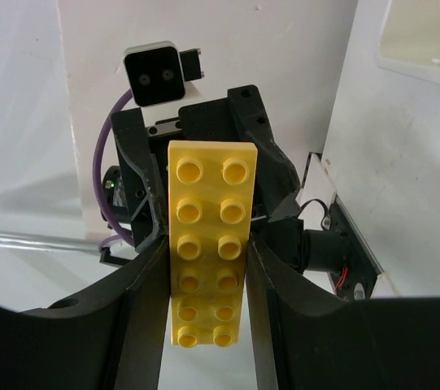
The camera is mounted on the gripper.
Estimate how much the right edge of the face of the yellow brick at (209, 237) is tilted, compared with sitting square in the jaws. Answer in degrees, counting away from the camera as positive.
4

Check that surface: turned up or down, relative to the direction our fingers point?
Up

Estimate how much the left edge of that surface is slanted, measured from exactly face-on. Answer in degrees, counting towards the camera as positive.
2

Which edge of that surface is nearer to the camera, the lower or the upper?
Upper

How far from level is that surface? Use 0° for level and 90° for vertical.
84°

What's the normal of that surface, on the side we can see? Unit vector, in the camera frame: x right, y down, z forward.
(0.06, 0.36, -0.93)

